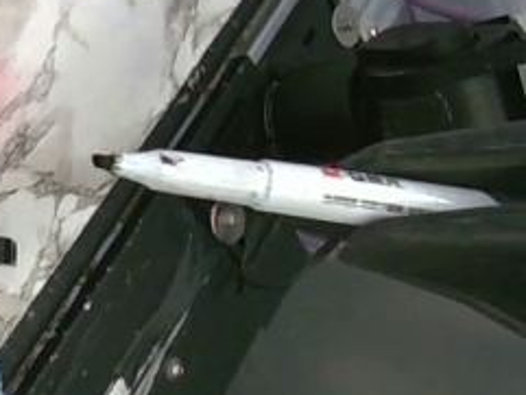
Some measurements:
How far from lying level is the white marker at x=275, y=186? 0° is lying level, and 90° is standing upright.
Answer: 33°
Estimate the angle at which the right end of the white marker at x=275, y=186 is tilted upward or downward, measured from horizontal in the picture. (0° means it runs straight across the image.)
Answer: Downward by 7°
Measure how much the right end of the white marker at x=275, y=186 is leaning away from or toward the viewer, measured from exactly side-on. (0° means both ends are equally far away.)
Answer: Away from the viewer by 22°
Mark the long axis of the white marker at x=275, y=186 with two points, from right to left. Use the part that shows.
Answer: x=494, y=212 and x=93, y=165
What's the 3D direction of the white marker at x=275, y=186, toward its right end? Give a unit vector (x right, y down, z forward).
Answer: x=0.93, y=0.13, z=0.36
